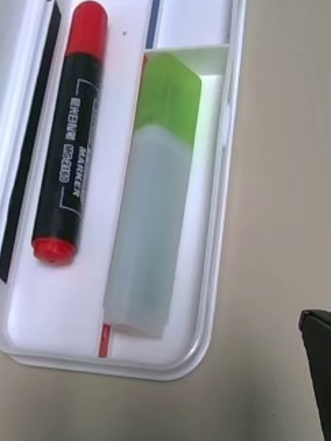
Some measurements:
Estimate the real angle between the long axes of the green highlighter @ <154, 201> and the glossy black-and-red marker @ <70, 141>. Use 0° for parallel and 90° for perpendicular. 5°.
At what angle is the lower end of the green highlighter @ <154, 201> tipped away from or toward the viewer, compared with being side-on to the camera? 24° toward.
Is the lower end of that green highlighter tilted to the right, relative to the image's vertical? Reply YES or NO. NO
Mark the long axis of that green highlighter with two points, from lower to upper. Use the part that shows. <132, 333> and <177, 55>
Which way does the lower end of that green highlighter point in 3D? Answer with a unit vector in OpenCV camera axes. x=-0.14, y=0.92, z=-0.36
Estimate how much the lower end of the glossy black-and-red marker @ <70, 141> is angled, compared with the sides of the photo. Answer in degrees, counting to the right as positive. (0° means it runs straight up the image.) -9
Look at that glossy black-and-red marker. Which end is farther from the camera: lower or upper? Upper.
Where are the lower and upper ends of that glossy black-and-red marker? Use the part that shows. <50, 264> and <93, 1>
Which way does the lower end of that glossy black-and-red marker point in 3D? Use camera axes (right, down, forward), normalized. x=-0.09, y=0.90, z=-0.43
